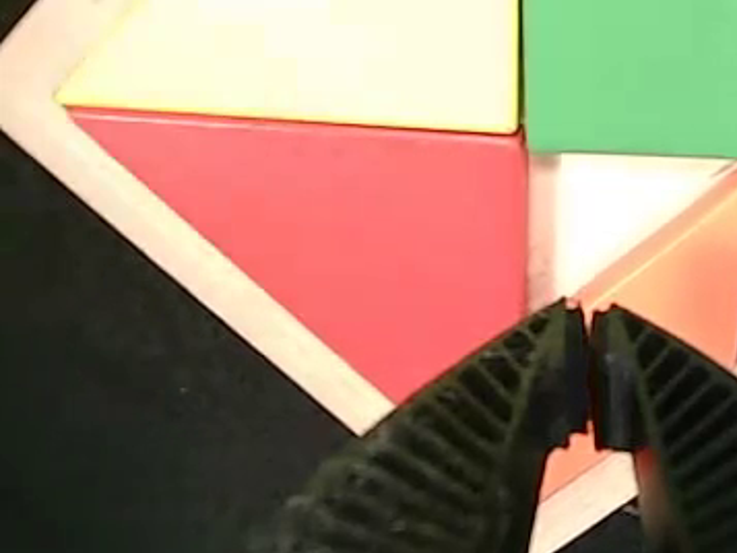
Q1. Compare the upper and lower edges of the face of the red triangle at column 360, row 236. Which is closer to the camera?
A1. The upper edge

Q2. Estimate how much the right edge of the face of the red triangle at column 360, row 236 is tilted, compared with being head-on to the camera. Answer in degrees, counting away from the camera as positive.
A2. -17

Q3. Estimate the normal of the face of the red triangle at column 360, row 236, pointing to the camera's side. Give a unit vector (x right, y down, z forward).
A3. [-0.26, 0.45, -0.85]

